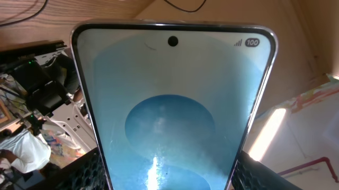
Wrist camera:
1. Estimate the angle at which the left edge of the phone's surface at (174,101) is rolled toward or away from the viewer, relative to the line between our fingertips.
Away from the viewer by 1°
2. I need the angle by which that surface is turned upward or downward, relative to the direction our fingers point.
Downward by 2°
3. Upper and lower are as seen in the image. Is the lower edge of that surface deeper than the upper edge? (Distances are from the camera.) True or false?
True
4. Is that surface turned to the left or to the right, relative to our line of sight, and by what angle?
0°
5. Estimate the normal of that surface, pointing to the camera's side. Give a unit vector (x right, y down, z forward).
[-0.02, 0.47, -0.88]
